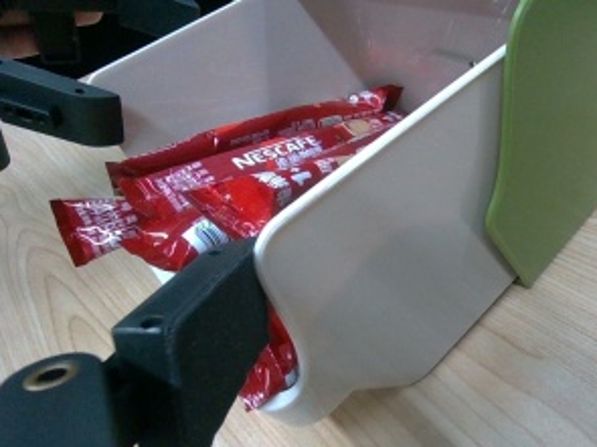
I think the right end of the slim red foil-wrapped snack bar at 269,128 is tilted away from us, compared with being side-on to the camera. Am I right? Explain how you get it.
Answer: Ends: right 402,93; left 120,167
Axis, left to right (right, down, forward): x=0.89, y=-0.35, z=0.29
Result: Yes
